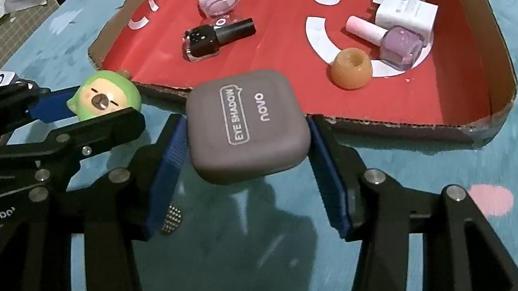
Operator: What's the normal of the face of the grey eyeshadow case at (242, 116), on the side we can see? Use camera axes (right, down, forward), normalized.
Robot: (-0.08, -0.43, -0.90)
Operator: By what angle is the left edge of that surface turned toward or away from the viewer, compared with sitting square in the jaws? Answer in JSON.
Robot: {"direction": "away", "degrees": 7}
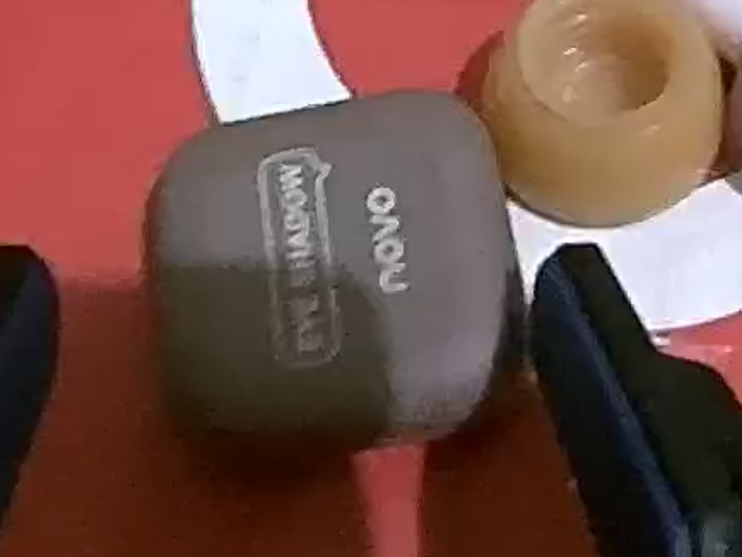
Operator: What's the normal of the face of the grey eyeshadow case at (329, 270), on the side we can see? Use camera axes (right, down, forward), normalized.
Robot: (-0.11, -0.33, -0.94)
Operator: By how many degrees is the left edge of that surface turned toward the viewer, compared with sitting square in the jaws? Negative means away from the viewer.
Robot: -11
